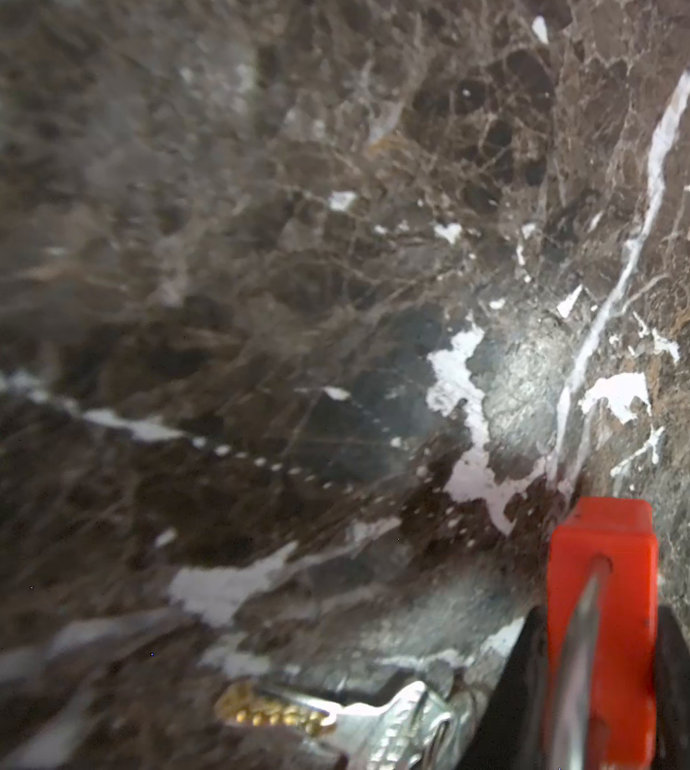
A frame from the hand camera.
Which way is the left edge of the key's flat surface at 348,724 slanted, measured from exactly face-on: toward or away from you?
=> Toward me
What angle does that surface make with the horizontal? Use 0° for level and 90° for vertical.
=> 3 deg
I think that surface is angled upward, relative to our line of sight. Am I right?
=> No
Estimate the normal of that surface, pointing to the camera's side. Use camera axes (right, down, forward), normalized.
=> [0.10, 0.15, -0.98]
